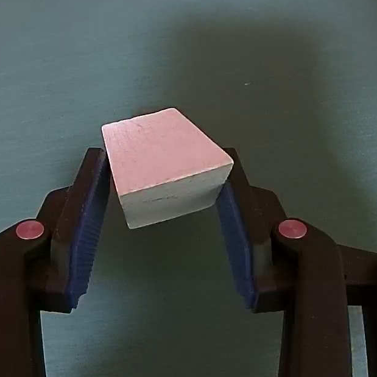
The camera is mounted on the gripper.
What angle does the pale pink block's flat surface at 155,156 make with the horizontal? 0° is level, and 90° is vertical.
30°
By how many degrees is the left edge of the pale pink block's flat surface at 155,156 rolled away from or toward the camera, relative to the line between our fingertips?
9° away from the camera
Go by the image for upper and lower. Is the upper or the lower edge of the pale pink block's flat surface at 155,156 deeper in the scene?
The upper edge
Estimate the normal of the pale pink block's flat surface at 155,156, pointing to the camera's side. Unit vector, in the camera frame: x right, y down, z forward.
[-0.11, -0.81, -0.58]
